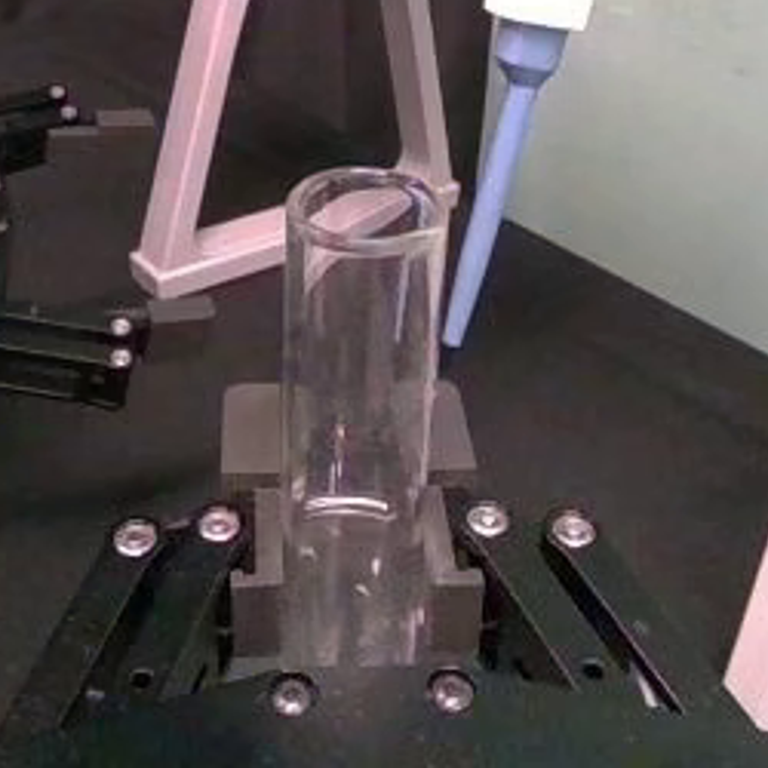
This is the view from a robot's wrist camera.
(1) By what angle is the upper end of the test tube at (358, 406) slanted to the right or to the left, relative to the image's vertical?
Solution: 2 degrees right
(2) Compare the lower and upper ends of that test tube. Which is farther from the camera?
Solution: Lower
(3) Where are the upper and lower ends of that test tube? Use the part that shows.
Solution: (366, 169) and (349, 670)
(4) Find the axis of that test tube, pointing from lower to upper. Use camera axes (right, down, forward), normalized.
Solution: (0.05, -0.87, -0.50)
